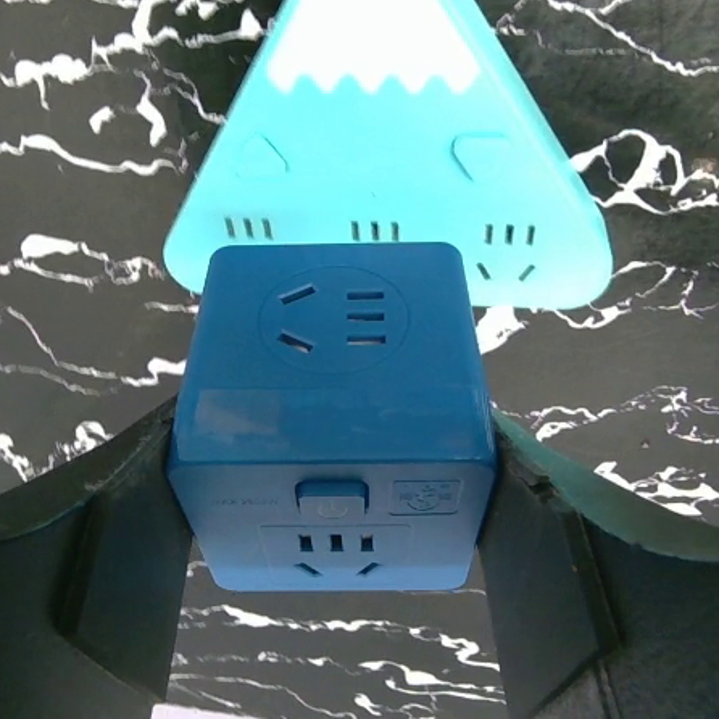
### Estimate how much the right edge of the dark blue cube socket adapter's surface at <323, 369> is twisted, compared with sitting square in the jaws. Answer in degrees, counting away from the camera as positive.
-2

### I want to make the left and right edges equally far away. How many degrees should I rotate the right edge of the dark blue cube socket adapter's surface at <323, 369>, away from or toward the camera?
turn it away from the camera by 4 degrees

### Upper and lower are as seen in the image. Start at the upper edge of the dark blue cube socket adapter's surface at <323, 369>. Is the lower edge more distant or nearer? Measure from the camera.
nearer

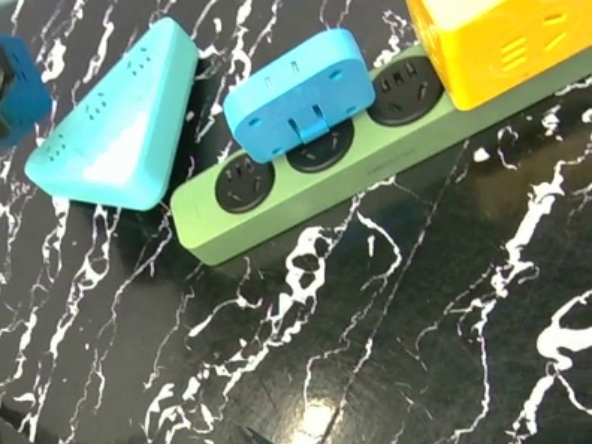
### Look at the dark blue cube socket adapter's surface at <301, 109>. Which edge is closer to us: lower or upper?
the upper edge

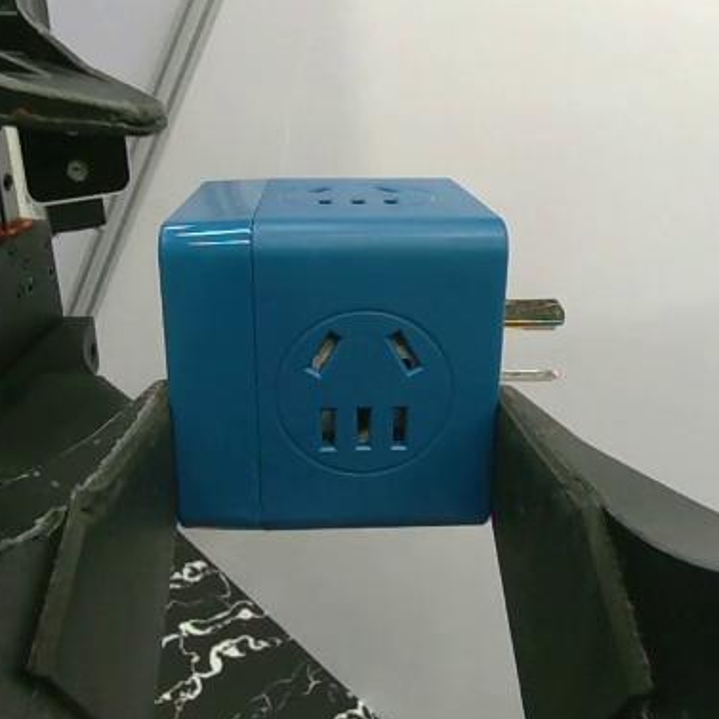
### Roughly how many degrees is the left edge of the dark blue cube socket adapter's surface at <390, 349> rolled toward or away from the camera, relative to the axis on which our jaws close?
toward the camera by 2 degrees

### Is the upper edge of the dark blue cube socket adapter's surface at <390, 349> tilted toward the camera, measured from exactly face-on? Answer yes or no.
yes

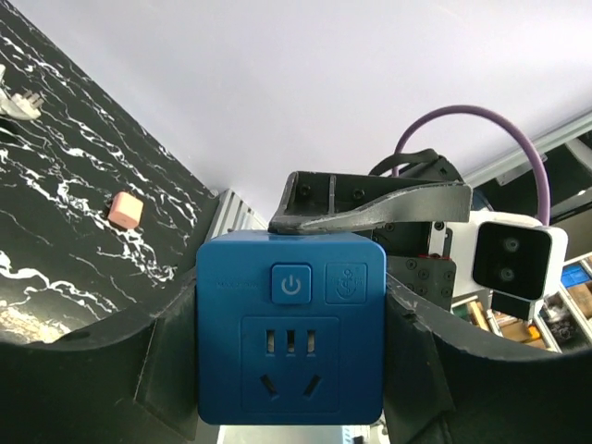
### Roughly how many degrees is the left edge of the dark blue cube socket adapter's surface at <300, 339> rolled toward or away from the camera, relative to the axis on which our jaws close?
away from the camera by 1 degree

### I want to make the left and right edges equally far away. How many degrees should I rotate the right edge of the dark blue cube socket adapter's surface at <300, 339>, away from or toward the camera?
0 degrees

